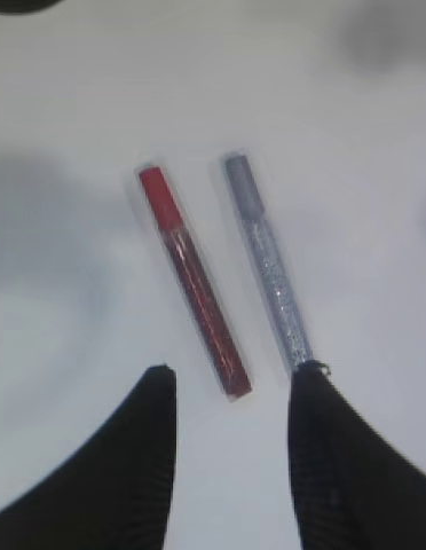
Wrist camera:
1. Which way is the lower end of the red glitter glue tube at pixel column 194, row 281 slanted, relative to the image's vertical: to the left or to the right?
right
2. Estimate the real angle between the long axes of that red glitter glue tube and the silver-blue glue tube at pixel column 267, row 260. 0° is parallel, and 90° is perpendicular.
4 degrees
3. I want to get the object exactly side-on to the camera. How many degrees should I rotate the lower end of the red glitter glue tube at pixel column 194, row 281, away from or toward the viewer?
turn it toward the viewer by 2 degrees
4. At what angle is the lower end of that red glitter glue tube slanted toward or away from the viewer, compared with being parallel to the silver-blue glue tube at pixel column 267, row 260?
toward by 2 degrees
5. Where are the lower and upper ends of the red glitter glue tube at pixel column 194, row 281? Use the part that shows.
column 241, row 396 and column 148, row 167
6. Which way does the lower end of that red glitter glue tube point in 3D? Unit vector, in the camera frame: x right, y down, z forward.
[0.38, 0.93, 0.03]
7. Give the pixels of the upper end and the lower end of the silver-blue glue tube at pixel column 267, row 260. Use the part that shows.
column 233, row 154 and column 302, row 368
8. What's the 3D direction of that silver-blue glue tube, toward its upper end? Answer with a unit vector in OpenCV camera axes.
[-0.31, -0.95, -0.06]
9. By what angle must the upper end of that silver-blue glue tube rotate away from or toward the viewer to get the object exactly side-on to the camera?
turn it away from the viewer by 4 degrees
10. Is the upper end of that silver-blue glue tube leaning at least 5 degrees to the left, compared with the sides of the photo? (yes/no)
yes
